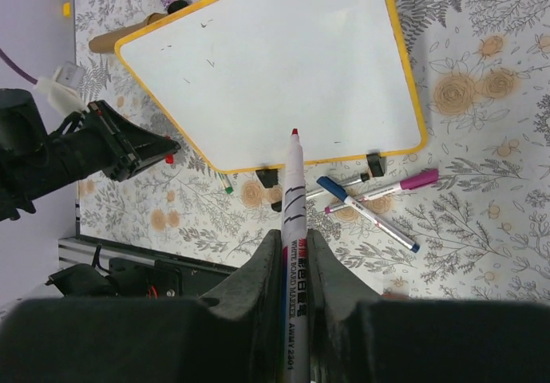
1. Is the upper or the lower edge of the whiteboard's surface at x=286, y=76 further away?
lower
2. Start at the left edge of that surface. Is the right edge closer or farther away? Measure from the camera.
closer
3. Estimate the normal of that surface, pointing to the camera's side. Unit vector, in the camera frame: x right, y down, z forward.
x=-0.32, y=0.77, z=-0.55
